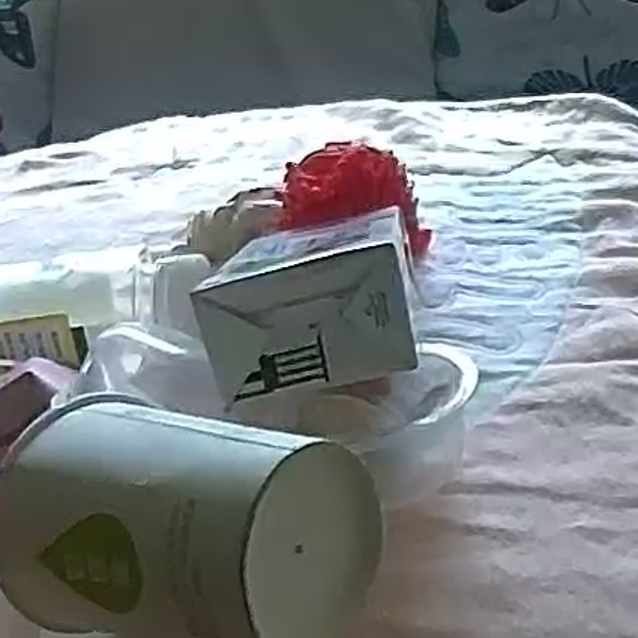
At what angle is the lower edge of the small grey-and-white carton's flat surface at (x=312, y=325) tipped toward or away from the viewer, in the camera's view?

Away from the viewer by 12 degrees

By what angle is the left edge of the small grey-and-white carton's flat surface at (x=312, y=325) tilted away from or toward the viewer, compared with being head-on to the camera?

Away from the viewer by 7 degrees

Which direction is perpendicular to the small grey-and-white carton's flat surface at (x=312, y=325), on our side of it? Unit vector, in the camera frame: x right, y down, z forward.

x=-0.11, y=0.20, z=-0.97

